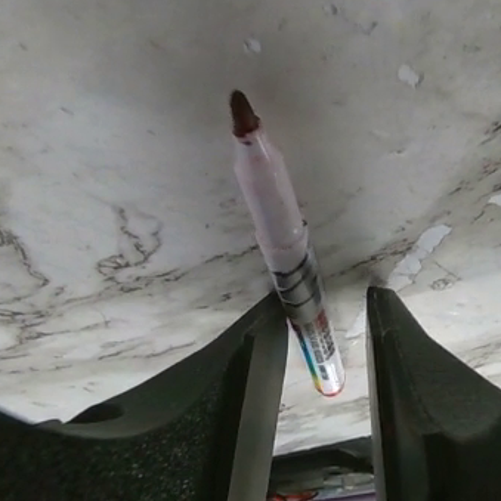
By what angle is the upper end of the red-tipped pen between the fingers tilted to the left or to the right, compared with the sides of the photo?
18° to the left
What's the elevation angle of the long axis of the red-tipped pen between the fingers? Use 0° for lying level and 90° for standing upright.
3°
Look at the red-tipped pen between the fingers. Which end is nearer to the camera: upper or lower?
the upper end
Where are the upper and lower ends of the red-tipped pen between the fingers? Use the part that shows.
(235,90) and (334,396)
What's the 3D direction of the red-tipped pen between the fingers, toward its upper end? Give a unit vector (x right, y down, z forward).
(-0.22, -0.54, -0.81)
